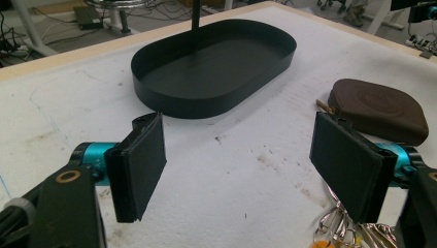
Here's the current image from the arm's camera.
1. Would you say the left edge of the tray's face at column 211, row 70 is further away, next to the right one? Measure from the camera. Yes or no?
no
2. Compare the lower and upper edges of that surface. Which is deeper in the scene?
the upper edge
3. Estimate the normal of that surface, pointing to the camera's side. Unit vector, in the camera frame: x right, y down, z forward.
[0.11, -0.71, -0.70]
